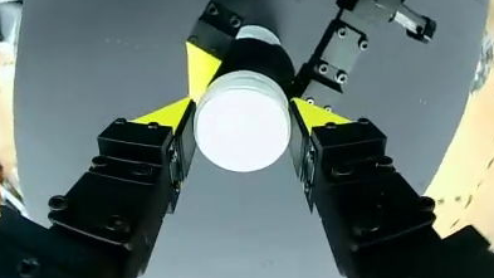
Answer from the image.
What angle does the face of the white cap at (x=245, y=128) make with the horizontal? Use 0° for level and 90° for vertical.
2 deg
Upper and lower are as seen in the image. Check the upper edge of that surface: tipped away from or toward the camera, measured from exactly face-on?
Toward
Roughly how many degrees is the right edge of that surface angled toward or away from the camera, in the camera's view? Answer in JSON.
{"direction": "toward", "degrees": 1}
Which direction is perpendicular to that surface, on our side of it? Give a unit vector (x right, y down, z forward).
[-0.01, 0.42, -0.91]
